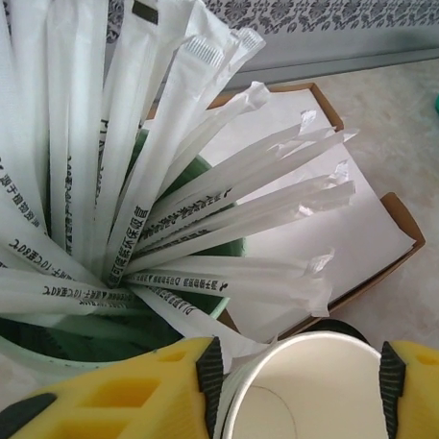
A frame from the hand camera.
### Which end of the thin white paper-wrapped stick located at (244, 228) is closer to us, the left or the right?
the right end

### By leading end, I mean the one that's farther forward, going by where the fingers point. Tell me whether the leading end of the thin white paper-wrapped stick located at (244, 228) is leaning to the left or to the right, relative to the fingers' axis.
to the left

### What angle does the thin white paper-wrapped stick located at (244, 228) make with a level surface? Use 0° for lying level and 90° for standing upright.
61 degrees

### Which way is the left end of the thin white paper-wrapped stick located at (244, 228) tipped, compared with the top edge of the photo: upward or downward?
downward

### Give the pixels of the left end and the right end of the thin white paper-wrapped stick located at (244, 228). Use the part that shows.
(123, 267) and (356, 192)

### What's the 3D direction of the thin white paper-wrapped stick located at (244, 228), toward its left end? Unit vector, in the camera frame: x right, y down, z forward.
(-0.68, 0.25, 0.69)

